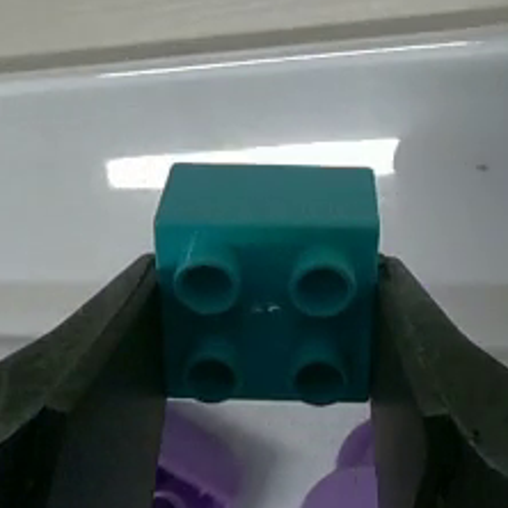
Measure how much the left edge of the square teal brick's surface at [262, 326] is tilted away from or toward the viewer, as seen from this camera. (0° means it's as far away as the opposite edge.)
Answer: away by 6°
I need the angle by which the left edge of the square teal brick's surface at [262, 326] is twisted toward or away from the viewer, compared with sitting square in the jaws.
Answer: away by 2°
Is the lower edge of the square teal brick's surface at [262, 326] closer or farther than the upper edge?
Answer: farther
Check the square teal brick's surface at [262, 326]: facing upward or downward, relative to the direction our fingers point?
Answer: up
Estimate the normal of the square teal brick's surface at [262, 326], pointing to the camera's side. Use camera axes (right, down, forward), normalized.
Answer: x=-0.09, y=0.47, z=-0.88
